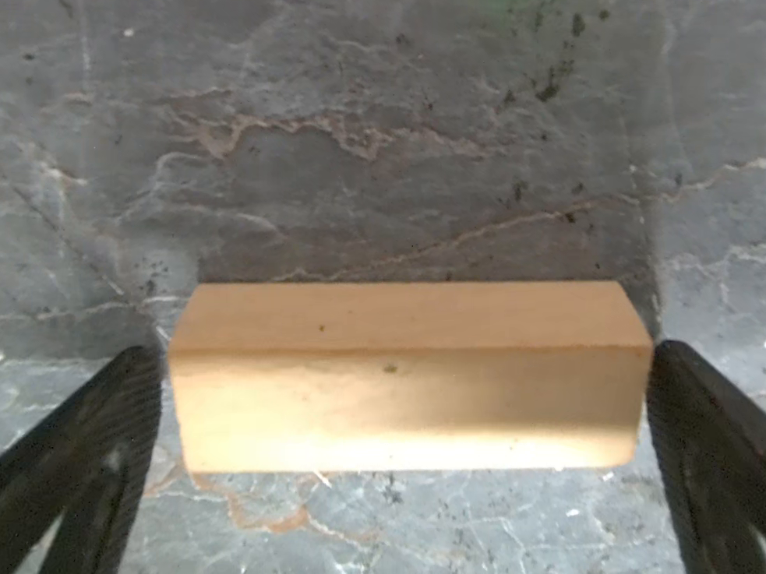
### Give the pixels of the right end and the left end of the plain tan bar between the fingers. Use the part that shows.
(657, 368) and (162, 390)

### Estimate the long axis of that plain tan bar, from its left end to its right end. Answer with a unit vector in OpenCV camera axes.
(1.00, -0.03, -0.03)

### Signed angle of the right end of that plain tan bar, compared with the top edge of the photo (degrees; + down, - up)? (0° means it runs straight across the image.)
-2

